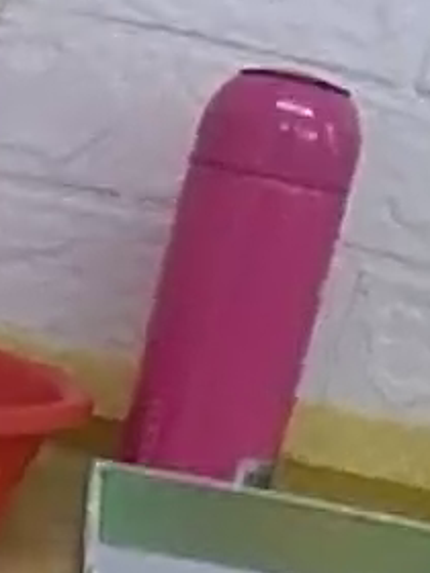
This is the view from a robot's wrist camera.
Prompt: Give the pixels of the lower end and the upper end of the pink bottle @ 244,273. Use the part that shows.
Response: 195,475 and 297,74

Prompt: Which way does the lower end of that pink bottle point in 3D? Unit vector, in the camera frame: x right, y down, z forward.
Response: x=-0.22, y=0.97, z=0.05

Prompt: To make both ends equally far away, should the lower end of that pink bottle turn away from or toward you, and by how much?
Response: Turn it toward me by 2 deg

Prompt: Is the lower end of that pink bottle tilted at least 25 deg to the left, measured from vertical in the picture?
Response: Nope

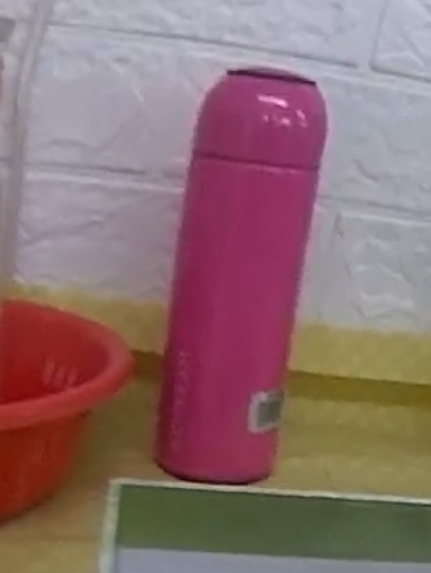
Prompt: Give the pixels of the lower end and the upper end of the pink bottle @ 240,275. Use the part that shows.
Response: 211,482 and 279,70

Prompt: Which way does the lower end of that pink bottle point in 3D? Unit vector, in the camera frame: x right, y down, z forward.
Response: x=-0.13, y=0.97, z=0.18

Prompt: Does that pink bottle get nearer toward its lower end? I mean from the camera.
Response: Nope

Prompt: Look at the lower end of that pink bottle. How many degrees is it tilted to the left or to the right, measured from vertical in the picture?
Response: To the left by 9 deg

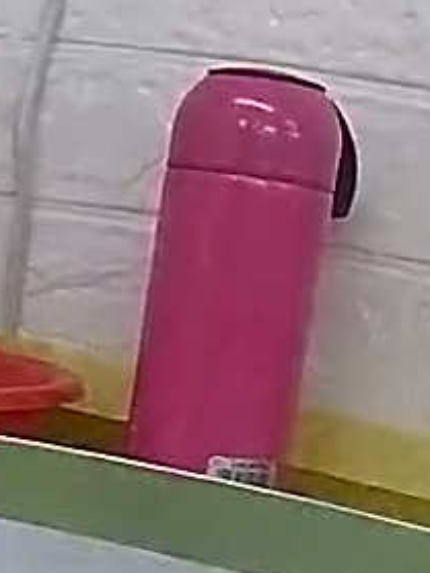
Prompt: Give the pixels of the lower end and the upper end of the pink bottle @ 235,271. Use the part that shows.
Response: 209,476 and 262,68

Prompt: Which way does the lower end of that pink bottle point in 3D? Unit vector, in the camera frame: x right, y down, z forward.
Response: x=-0.12, y=0.99, z=0.02

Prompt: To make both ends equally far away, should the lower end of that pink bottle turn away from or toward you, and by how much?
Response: Turn it toward me by 1 deg

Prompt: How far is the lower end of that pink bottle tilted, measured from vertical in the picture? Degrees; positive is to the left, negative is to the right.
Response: 7

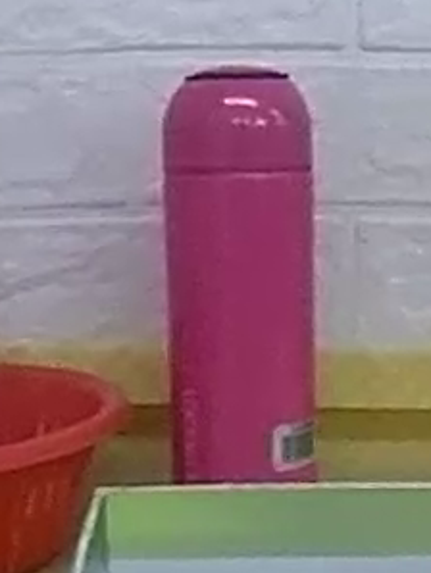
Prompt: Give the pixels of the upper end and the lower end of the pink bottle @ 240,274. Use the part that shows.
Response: 237,67 and 244,481

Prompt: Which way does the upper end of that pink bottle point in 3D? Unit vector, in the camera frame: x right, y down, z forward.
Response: x=-0.03, y=-0.99, z=-0.12

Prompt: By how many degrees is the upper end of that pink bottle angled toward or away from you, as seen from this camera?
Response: Toward me by 7 deg

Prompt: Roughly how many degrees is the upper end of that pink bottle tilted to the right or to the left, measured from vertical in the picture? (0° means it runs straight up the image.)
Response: To the left by 1 deg

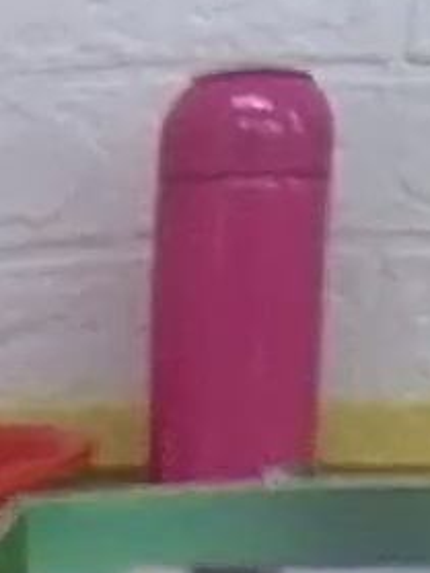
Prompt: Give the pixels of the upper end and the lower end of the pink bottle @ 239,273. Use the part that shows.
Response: 244,67 and 241,482

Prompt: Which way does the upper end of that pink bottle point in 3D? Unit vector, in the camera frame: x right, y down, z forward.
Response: x=-0.05, y=-1.00, z=-0.02

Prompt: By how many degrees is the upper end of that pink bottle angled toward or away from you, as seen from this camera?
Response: Toward me by 1 deg

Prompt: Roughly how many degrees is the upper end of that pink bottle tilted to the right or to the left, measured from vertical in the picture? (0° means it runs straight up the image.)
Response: 0 deg

